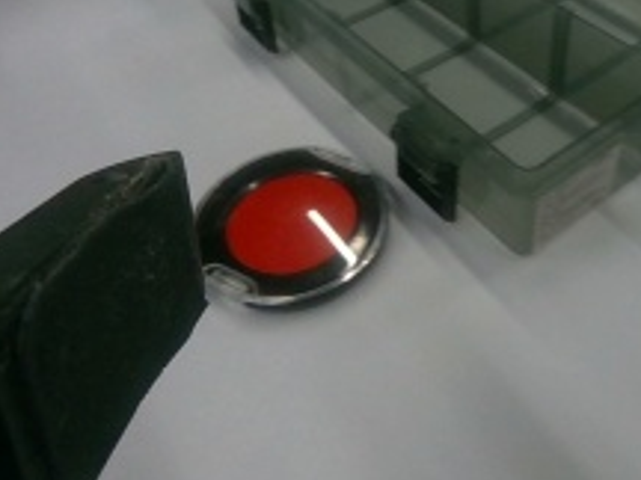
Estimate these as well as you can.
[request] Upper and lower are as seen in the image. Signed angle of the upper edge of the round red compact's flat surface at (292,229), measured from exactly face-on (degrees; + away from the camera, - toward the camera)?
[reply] 37
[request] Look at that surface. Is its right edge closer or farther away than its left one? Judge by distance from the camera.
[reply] closer
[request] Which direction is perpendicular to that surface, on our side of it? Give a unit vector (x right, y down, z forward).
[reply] (-0.18, -0.57, -0.80)
